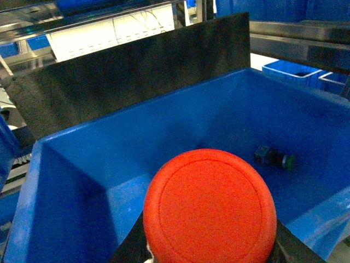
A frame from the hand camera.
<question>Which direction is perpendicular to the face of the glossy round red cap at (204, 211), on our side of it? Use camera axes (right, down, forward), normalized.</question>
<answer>[0.01, -0.42, -0.91]</answer>
